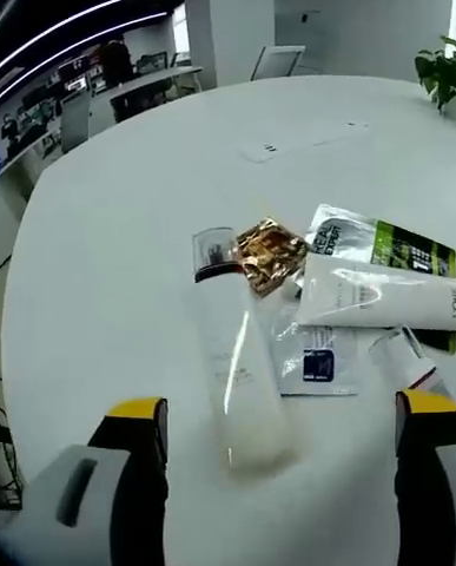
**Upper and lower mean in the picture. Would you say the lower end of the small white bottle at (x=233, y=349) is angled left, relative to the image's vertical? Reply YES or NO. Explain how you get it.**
Ends: lower (x=267, y=465); upper (x=210, y=229)
Result: NO

